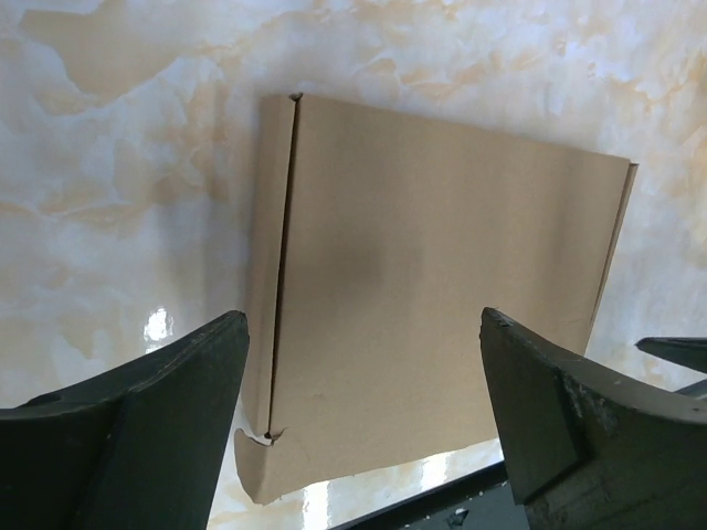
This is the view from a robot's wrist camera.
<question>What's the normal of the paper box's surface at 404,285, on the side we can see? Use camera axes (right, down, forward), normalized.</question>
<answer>(0.45, 0.27, -0.85)</answer>
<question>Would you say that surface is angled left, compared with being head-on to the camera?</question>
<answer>Nope</answer>
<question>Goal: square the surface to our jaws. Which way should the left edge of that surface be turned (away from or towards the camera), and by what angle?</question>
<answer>Turn it 28° away from the camera</answer>
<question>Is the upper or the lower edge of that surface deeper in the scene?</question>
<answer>The lower edge</answer>
